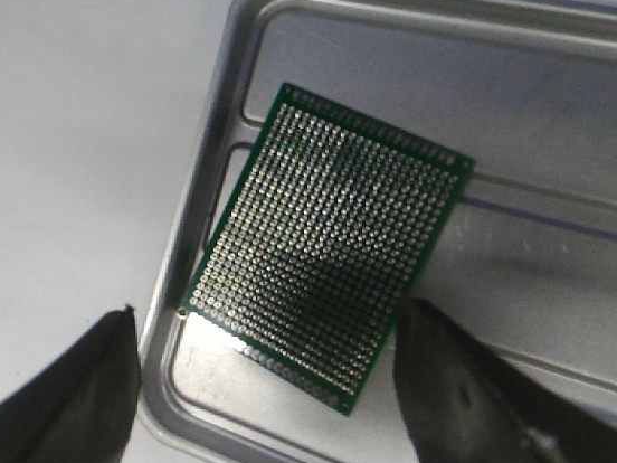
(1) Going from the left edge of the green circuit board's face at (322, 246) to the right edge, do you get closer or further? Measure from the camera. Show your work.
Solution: Normal (right, down, forward): x=-0.19, y=0.00, z=-0.98
Result: Closer
